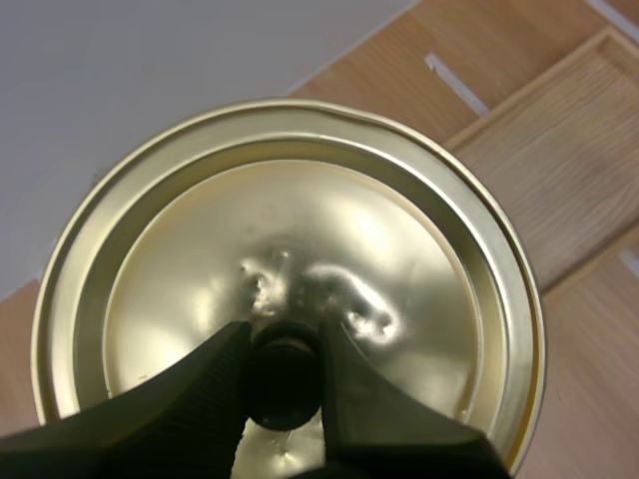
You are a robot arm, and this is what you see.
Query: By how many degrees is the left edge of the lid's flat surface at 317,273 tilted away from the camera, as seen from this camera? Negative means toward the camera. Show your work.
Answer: Normal (right, down, forward): (-0.02, 0.05, -1.00)
Result: 2
